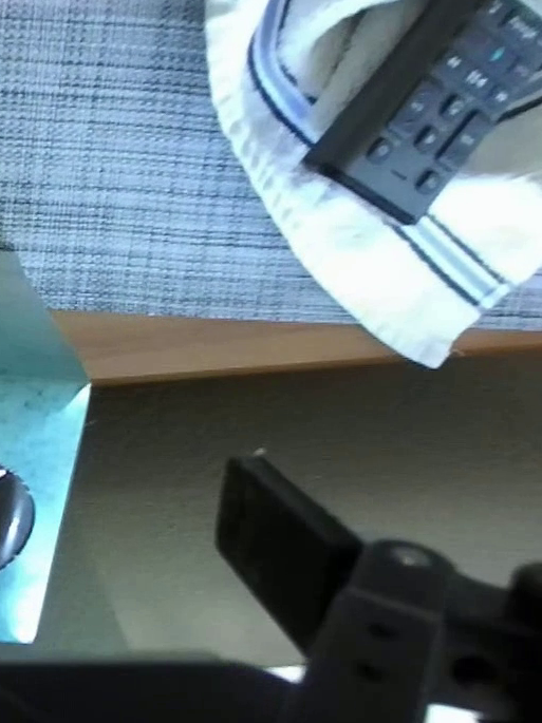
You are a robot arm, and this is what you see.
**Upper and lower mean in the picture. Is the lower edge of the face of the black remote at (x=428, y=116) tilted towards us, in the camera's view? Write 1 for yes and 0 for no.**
0

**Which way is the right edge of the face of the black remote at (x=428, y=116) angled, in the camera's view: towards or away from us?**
away

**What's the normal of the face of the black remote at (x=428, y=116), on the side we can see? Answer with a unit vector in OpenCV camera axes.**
(0.41, 0.41, -0.81)

